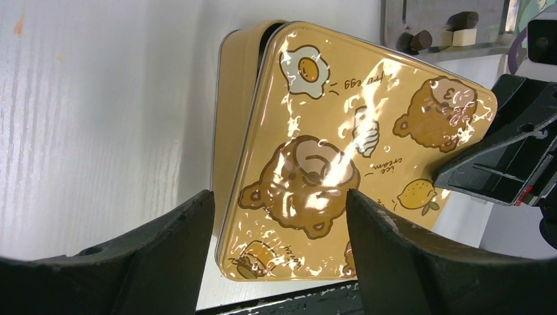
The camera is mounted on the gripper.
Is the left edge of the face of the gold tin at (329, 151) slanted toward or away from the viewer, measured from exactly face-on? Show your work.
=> Normal (right, down, forward): x=0.26, y=0.36, z=-0.89
Result: Toward.
